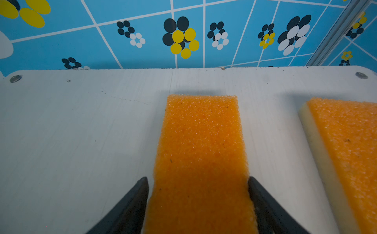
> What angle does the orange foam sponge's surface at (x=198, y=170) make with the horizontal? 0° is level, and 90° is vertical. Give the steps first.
Normal (right, down, forward): [-0.07, -0.61, -0.79]
Up: [-0.08, -0.53, -0.84]
Result: 6 degrees.
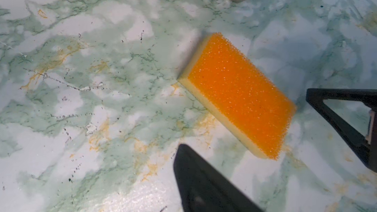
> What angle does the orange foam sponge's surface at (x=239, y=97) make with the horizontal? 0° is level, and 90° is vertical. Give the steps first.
Normal (right, down, forward): [0.62, -0.03, -0.79]
Up: [0.62, -0.03, -0.78]
Result: 1 degree.
